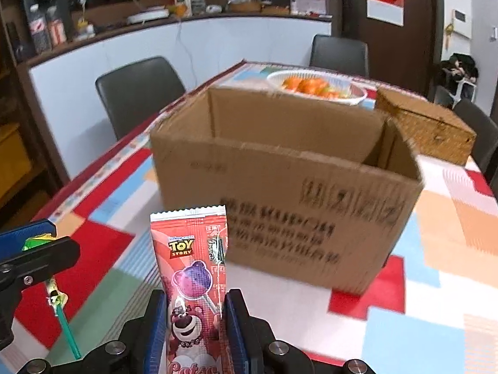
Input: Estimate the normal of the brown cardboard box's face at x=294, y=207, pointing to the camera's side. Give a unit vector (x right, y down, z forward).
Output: (-0.30, 0.58, -0.76)
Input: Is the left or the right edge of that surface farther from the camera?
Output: the left edge
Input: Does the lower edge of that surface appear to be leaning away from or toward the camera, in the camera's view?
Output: away from the camera
